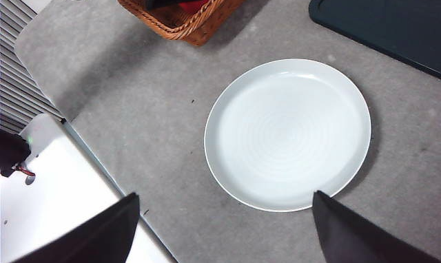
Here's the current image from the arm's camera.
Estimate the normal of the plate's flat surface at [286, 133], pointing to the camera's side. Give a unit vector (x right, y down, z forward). (-0.37, -0.38, -0.85)
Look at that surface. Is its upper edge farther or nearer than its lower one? Farther
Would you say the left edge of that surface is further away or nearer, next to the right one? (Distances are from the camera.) Further away
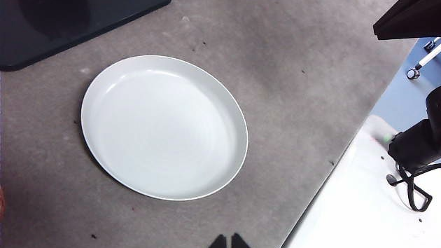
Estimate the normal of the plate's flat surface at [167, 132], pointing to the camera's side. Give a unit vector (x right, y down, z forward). (0.37, -0.50, -0.78)
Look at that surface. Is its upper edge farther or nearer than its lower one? Farther
